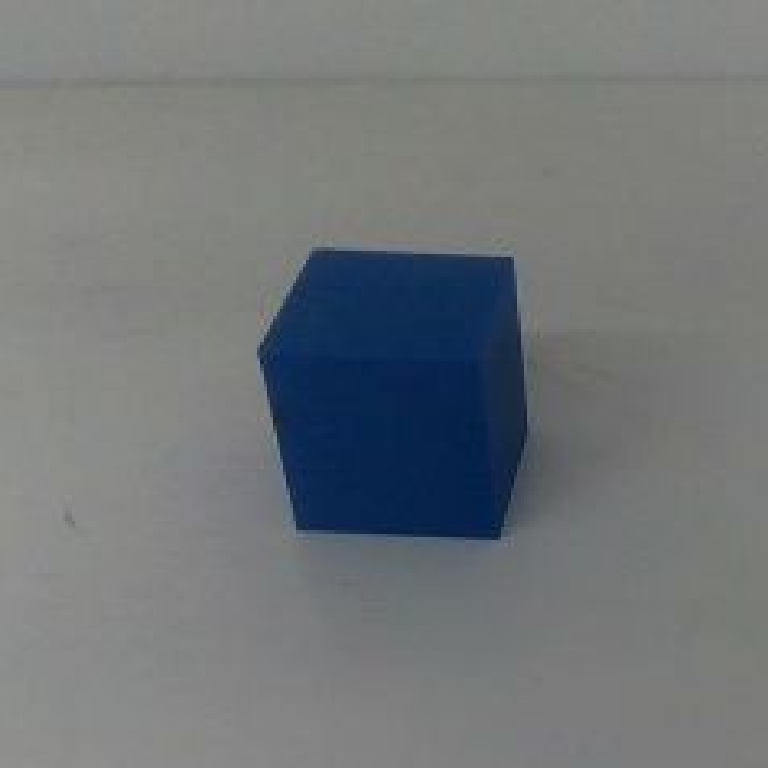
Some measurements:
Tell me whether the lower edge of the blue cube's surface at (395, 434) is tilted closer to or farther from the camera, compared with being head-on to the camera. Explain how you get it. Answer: Normal (right, down, forward): [-0.17, 0.57, -0.80]
Result: farther from the camera
